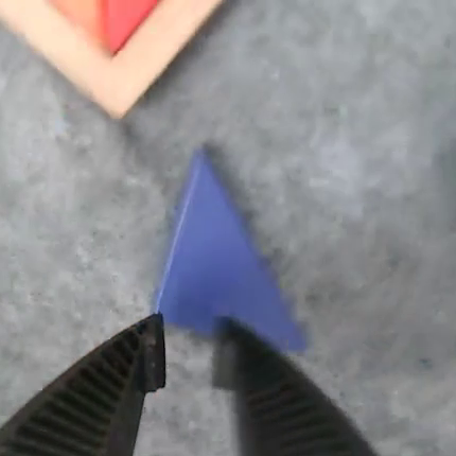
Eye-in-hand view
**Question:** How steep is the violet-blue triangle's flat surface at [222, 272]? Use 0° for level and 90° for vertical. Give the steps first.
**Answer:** Normal (right, down, forward): x=0.10, y=0.40, z=-0.91
Up: x=0.07, y=0.37, z=-0.93
Result: 3°

